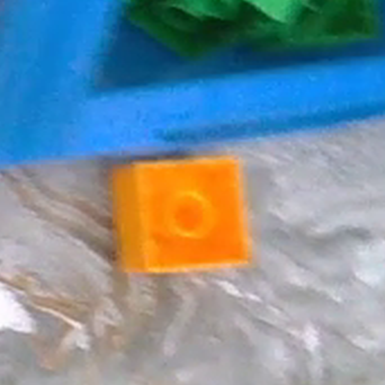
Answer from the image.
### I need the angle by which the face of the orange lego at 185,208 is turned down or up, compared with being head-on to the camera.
0°

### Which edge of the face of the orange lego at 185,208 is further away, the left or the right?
the right edge

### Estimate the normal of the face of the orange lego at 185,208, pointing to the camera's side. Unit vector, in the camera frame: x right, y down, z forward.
x=0.44, y=-0.01, z=-0.90

